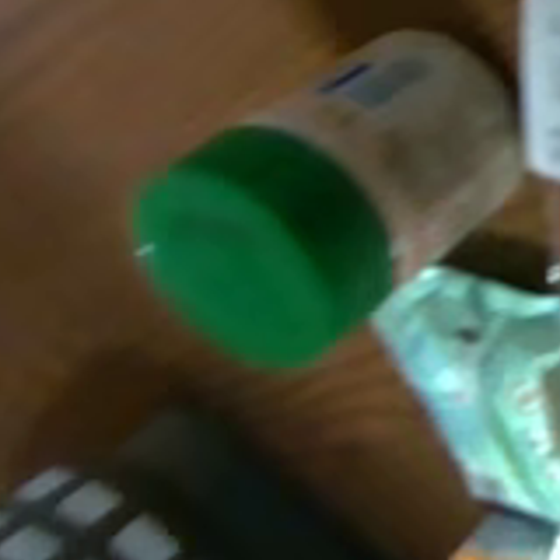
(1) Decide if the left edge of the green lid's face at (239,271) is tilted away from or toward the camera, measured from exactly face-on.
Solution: Away from the camera.
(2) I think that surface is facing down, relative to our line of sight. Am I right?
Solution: Yep.
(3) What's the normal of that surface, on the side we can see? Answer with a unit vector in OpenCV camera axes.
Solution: (-0.69, 0.54, -0.49)
